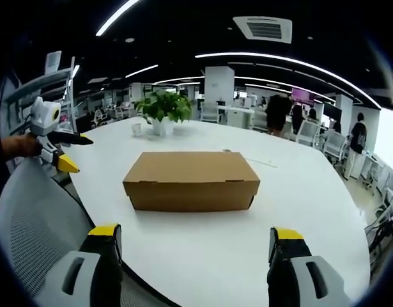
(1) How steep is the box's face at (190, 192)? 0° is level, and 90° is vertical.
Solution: 89°
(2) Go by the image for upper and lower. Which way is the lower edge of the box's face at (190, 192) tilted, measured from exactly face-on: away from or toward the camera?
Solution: away from the camera
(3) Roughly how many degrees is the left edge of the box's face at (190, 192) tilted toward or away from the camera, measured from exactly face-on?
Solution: 0°
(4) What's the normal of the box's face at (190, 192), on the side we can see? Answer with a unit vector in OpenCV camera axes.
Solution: x=0.04, y=0.42, z=-0.91
